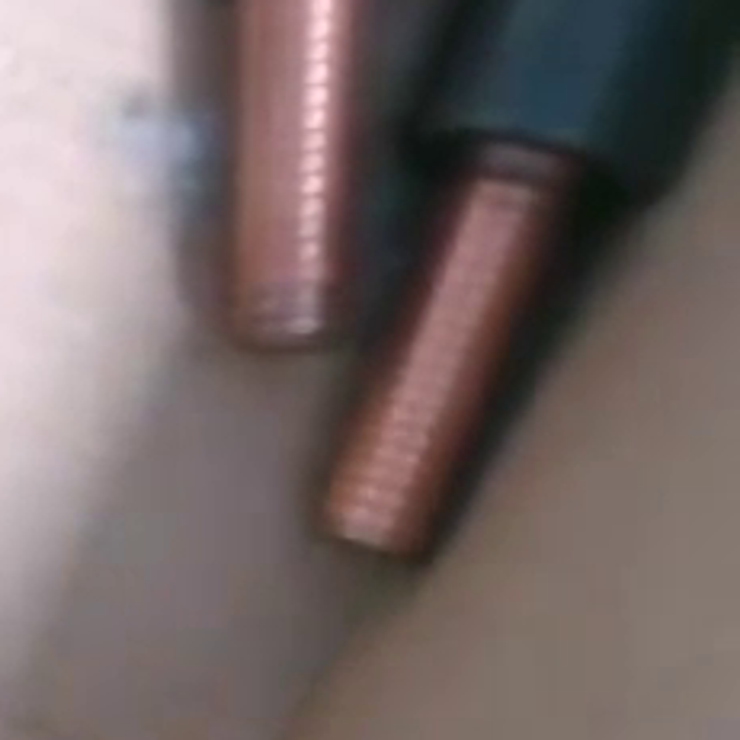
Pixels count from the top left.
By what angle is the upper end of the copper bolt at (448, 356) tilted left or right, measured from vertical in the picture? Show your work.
Ends: upper (536, 148); lower (366, 547)
Result: right by 23°
